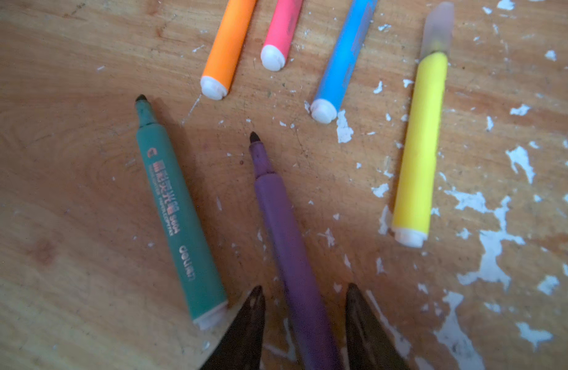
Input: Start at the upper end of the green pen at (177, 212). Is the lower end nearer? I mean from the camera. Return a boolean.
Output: true
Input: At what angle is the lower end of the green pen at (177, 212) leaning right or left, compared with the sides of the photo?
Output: 18° right
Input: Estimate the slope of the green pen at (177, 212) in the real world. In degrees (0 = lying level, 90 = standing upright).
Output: 1°
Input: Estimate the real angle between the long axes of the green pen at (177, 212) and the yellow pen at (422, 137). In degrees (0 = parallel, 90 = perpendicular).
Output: 44°
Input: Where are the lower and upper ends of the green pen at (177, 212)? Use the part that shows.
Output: (214, 325) and (139, 95)
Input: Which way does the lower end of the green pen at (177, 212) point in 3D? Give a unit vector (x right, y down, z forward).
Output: x=0.45, y=0.85, z=-0.28
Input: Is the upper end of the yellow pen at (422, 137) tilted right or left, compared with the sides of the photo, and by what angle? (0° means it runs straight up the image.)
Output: 8° right
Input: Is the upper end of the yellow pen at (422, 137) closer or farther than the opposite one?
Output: farther
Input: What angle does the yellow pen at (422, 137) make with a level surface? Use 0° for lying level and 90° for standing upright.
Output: 0°
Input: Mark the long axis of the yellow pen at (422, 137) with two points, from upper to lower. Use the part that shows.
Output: (442, 2) and (406, 246)
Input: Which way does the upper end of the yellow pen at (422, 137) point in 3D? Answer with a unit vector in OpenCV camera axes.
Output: x=0.30, y=-0.93, z=0.19
